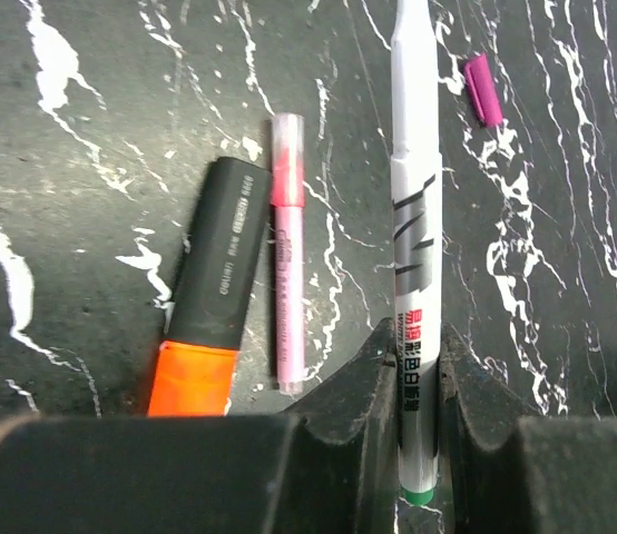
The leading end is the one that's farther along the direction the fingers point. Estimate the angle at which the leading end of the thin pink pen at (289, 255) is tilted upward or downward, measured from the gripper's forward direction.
42° up
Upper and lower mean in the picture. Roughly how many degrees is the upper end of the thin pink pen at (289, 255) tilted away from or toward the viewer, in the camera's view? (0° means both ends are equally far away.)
0°
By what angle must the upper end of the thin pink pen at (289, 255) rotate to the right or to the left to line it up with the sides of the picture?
turn it 1° right
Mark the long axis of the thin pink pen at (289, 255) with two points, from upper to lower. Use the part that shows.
(286, 114) and (292, 394)
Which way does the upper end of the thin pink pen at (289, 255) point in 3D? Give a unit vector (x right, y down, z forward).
[-0.02, -1.00, -0.02]
